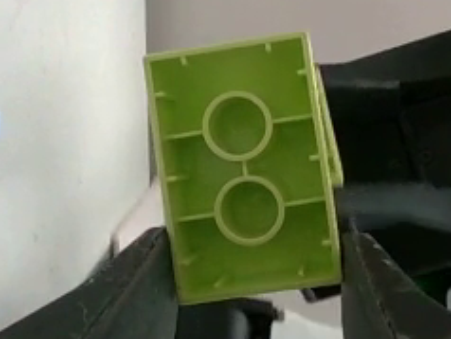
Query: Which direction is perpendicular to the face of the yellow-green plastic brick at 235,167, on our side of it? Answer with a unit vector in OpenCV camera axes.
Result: (-0.05, -0.02, -1.00)
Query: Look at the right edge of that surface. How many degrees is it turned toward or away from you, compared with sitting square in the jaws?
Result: 3° away
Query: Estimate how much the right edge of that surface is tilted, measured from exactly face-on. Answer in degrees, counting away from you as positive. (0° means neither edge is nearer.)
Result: -2
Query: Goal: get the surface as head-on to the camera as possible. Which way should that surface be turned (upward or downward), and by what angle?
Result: Turn it 1° down
